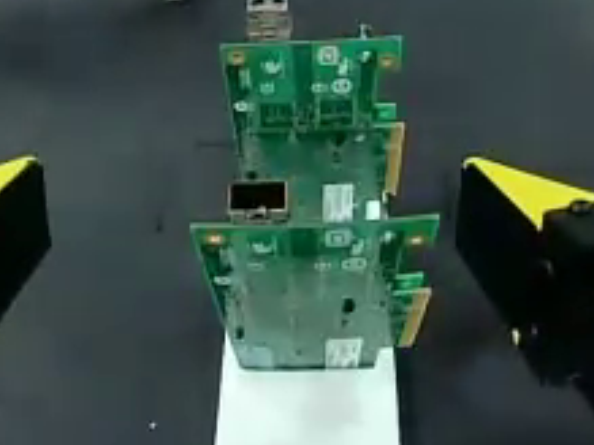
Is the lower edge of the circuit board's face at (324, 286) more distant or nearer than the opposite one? More distant
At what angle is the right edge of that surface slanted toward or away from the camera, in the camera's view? Away from the camera by 3 degrees
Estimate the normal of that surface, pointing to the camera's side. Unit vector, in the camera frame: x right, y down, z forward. (0.00, 0.83, -0.56)
